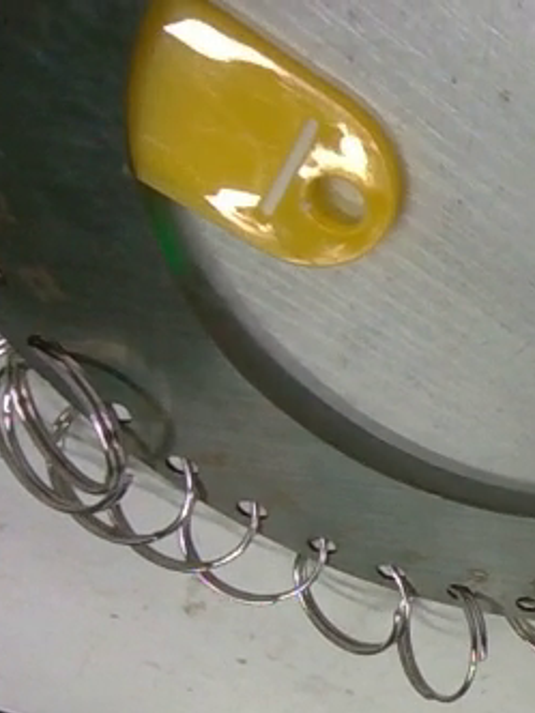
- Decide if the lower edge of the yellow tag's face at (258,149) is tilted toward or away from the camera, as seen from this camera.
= away from the camera
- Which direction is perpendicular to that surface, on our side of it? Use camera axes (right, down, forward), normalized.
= (-0.24, 0.55, -0.80)
